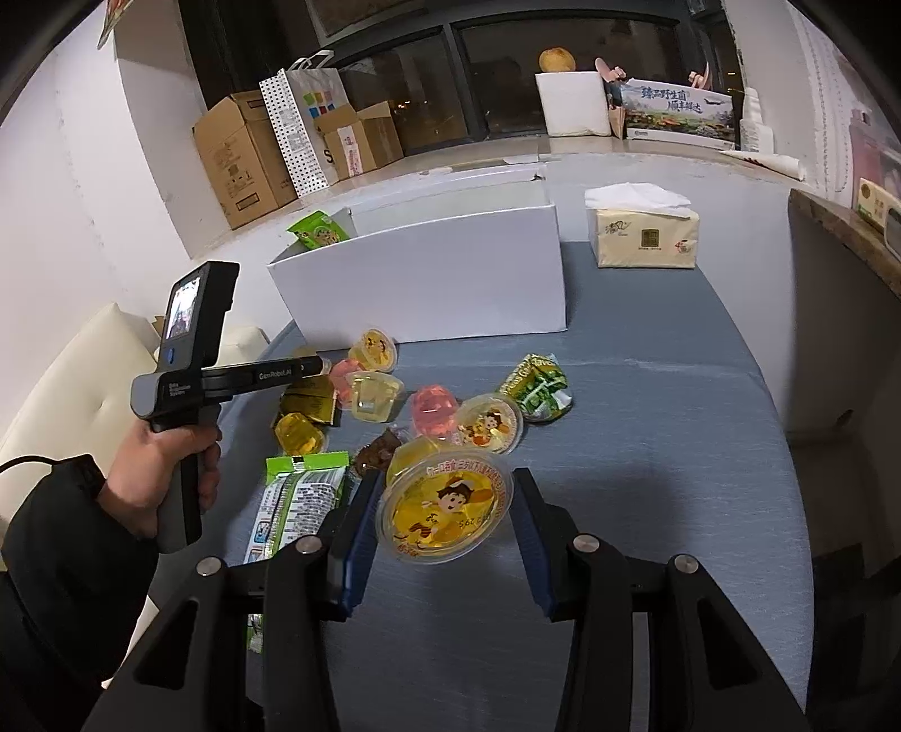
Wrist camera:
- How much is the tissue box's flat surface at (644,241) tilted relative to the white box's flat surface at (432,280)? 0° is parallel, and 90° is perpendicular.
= 2 degrees
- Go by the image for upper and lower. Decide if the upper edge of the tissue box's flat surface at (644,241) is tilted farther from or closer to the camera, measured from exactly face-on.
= Closer to the camera
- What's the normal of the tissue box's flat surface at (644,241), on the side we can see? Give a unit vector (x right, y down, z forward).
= (-0.21, 0.68, -0.70)
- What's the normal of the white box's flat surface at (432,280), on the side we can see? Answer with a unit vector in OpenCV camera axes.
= (-0.18, 0.67, -0.72)
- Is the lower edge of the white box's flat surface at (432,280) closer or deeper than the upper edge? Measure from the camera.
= Deeper
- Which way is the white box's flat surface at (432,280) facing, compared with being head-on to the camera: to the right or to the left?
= To the left
